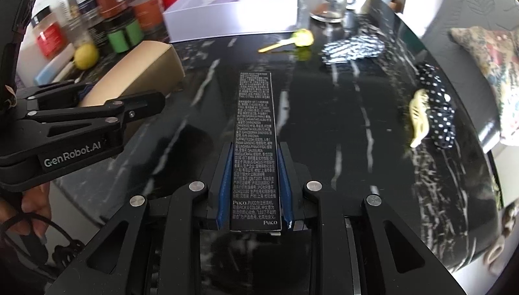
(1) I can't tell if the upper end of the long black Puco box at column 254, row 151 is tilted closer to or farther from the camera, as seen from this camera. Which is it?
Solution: farther from the camera
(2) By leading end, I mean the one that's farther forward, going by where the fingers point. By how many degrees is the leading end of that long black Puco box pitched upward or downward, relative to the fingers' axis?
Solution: 32 degrees upward
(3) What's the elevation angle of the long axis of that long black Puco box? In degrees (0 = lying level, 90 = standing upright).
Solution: 4 degrees
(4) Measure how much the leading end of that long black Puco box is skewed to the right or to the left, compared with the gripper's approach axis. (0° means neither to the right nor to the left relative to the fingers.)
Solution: 0 degrees
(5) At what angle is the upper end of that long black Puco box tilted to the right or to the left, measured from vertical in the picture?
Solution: 0 degrees
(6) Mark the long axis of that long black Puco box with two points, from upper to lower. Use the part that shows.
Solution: column 255, row 71 and column 254, row 231
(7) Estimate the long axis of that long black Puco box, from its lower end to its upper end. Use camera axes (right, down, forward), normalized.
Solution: [-0.01, -0.88, 0.47]
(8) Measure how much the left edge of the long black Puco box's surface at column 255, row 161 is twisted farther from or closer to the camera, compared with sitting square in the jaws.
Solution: 1 degree closer to the camera
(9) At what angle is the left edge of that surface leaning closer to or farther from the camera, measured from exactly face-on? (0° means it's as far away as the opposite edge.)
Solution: 1 degree closer to the camera
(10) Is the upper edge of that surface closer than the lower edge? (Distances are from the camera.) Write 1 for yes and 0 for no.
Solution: 0
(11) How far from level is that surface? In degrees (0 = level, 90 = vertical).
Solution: 7 degrees
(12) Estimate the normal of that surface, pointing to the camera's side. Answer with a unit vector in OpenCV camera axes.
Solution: [0.04, -0.47, -0.88]
